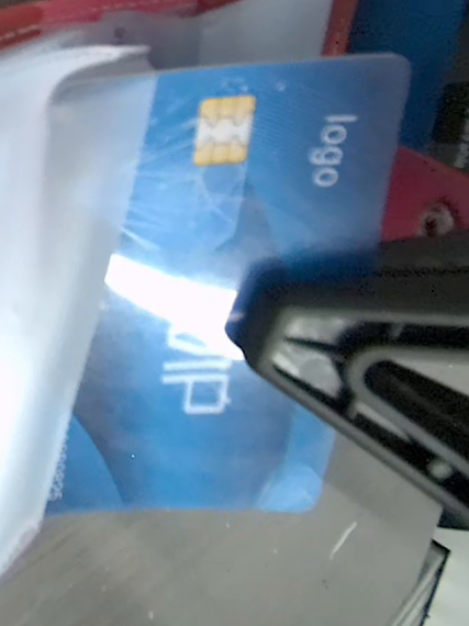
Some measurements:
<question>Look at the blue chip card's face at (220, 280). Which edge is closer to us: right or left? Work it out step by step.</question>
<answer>Normal (right, down, forward): x=0.38, y=0.56, z=-0.74
Result: left</answer>
